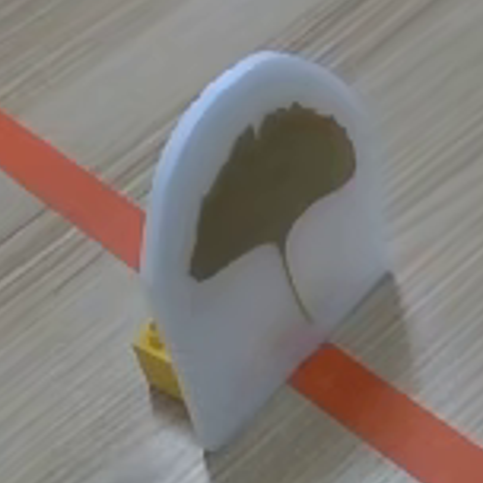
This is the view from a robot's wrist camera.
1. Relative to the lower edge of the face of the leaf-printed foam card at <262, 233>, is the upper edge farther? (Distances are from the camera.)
No
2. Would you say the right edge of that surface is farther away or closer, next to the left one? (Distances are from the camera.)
Farther away
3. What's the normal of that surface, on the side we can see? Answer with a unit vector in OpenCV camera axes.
(0.71, 0.36, -0.61)
